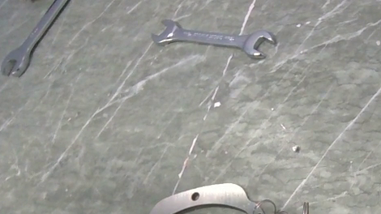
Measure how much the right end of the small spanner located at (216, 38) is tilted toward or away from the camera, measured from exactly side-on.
toward the camera by 45 degrees
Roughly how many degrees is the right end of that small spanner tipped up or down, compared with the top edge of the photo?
down by 8 degrees
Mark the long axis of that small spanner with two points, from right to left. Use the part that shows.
(275, 47) and (151, 30)
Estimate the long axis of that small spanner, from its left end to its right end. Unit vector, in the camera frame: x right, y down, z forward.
x=0.68, y=0.15, z=-0.72
